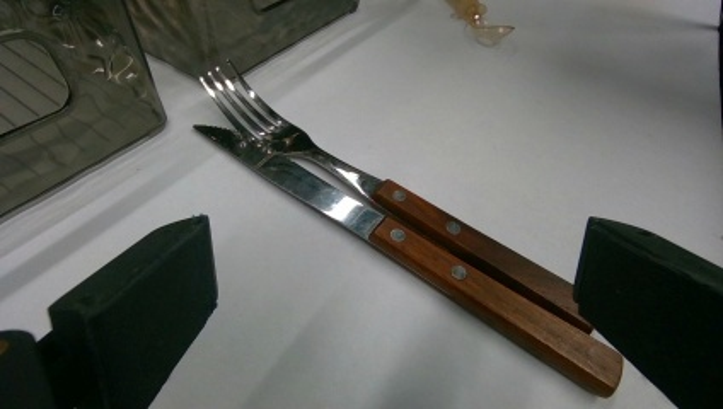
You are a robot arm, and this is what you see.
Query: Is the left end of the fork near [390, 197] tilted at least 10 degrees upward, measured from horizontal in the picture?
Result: Yes.
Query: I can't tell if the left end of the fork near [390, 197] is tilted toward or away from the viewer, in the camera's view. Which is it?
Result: Away.
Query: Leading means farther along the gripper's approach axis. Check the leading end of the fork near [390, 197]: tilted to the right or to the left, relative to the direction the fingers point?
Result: Left.
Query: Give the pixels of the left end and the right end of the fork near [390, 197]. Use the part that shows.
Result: [195, 85] and [599, 318]
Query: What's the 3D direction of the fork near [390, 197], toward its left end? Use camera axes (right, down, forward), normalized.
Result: (-0.80, -0.48, 0.35)
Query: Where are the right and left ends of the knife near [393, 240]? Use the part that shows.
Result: [620, 380] and [199, 120]
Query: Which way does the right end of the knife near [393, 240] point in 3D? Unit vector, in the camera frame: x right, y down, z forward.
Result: (0.81, 0.48, -0.34)
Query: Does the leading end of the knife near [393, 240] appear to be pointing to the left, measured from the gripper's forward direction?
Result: Yes.
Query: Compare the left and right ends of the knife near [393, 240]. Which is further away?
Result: Left.
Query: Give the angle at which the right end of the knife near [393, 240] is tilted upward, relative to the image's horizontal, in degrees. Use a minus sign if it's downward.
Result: -32
